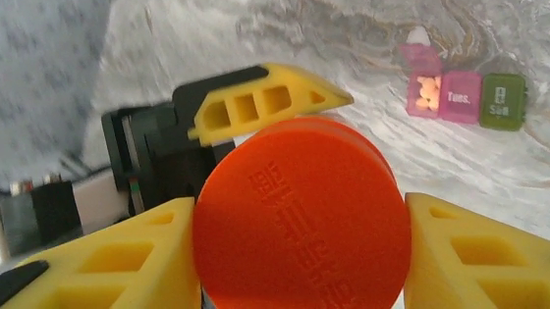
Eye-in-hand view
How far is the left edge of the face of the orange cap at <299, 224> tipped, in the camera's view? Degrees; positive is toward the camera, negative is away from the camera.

-6

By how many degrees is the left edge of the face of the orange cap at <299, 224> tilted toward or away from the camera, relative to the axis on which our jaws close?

Away by 6 degrees

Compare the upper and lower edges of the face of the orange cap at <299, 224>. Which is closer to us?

Upper

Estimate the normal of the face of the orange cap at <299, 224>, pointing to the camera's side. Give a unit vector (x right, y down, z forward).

(-0.15, 0.23, -0.96)

